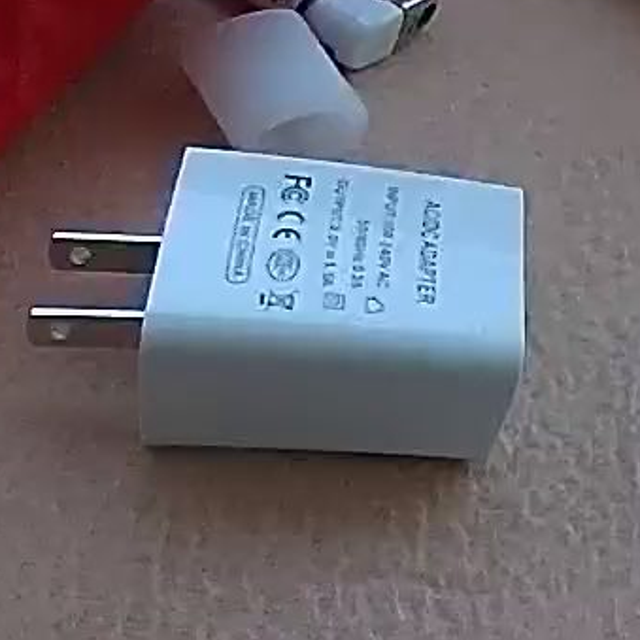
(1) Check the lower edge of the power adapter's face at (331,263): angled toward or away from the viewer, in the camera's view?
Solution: toward
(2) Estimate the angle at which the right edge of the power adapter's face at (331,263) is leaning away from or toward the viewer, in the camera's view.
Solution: away by 10°
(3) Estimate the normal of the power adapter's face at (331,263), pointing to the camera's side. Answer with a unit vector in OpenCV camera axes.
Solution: (0.12, -0.63, -0.77)
